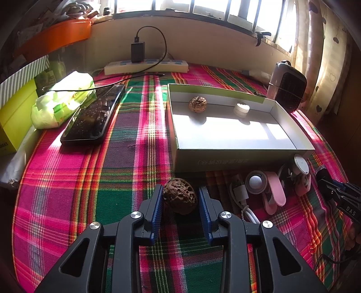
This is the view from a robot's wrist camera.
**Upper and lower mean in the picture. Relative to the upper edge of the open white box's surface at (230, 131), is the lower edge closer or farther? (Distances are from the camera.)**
closer

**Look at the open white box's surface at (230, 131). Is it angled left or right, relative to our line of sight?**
right

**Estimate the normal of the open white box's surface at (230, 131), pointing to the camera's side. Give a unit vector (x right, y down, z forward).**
[0.12, -0.66, -0.74]

